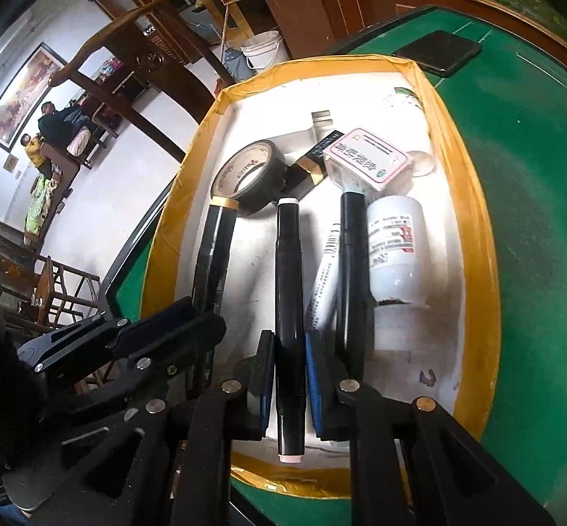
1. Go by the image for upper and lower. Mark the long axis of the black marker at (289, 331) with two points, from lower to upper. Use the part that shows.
(292, 462) and (286, 198)
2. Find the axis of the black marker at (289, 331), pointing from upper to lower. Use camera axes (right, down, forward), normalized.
(0.01, 0.93, -0.37)
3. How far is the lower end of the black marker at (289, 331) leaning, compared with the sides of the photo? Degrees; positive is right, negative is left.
1
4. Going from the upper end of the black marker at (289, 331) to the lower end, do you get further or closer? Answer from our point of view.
Closer.
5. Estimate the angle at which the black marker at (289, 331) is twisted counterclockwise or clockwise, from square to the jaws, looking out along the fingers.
Counterclockwise by 2 degrees.
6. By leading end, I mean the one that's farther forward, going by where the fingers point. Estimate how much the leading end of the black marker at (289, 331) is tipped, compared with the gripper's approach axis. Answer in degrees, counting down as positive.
-56
